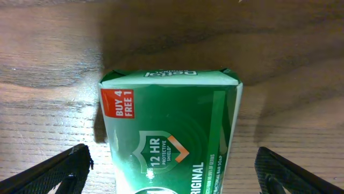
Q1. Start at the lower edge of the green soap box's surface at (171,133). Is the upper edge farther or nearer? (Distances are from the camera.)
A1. nearer

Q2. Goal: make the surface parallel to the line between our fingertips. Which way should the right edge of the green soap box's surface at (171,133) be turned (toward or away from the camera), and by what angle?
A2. turn it 1° toward the camera

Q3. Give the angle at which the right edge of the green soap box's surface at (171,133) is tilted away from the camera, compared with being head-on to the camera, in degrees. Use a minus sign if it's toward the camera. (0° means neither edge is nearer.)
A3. 1

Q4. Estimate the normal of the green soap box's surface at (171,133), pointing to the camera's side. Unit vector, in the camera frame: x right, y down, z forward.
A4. x=0.01, y=0.34, z=-0.94

